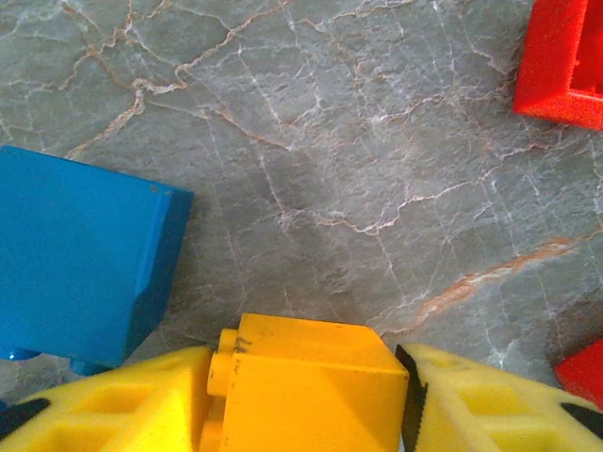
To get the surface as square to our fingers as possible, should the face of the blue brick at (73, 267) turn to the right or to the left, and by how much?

Turn it 7 degrees left

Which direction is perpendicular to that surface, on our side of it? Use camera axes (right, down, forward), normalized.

x=0.11, y=0.06, z=-0.99

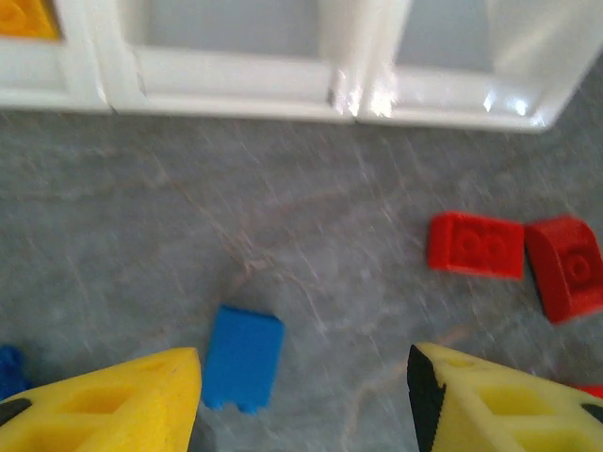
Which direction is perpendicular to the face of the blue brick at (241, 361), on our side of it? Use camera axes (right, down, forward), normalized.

x=0.21, y=-0.13, z=-0.97

